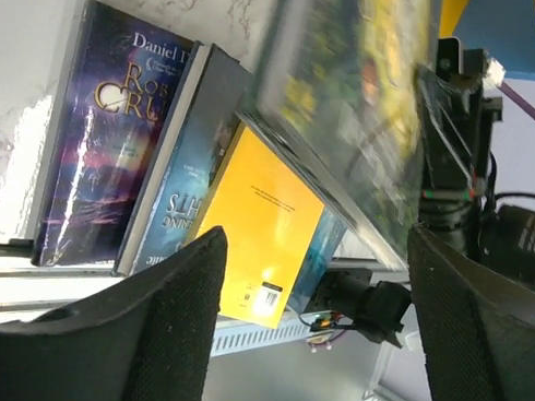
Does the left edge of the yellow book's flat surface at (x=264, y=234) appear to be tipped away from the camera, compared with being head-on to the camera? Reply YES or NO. NO
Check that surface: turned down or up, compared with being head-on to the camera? Down.
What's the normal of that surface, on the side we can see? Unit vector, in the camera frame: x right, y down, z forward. (0.60, 0.14, -0.78)
